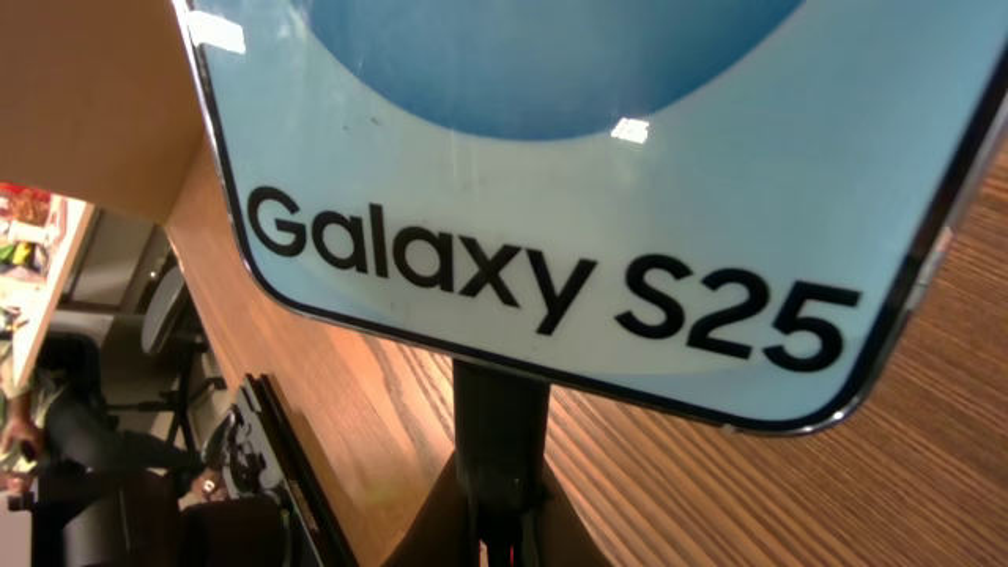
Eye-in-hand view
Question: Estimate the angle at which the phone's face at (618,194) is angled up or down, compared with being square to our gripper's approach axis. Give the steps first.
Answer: Normal (right, down, forward): (-0.36, 0.40, -0.84)
Fingers: (0.00, -0.42, 0.91)
Result: 1° down.

